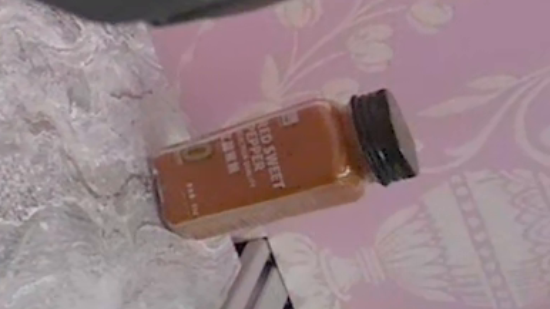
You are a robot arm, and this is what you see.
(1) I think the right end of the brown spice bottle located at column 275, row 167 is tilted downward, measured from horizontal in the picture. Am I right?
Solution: no
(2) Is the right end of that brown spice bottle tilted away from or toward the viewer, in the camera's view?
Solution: toward the viewer
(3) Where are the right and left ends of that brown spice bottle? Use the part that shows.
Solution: column 407, row 126 and column 158, row 204
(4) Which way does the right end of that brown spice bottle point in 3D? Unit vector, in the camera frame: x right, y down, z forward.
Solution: (0.92, -0.32, -0.23)
